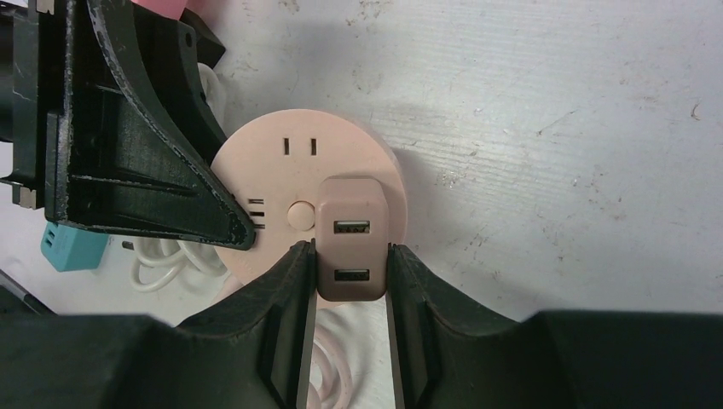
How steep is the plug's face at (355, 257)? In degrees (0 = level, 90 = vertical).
32°

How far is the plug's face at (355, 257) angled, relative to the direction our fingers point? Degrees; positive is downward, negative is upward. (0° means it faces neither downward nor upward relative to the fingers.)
-38

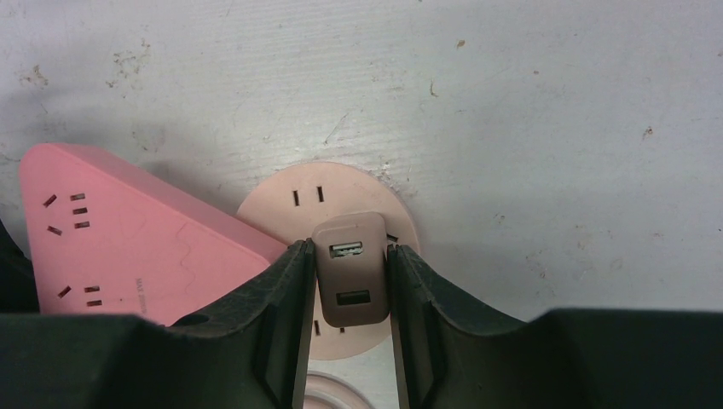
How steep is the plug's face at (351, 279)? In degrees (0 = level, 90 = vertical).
6°

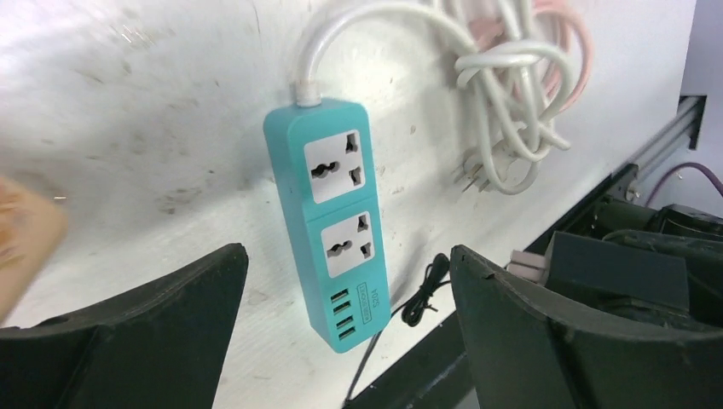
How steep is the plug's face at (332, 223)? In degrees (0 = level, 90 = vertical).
1°

